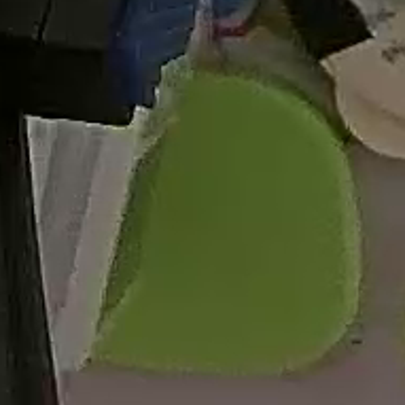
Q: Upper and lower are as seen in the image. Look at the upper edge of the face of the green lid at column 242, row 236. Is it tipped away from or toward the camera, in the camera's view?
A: Toward the camera.
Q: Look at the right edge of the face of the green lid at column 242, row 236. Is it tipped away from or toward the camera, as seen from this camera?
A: Toward the camera.
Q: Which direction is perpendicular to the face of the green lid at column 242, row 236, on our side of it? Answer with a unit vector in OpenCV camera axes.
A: x=-0.30, y=0.21, z=-0.93
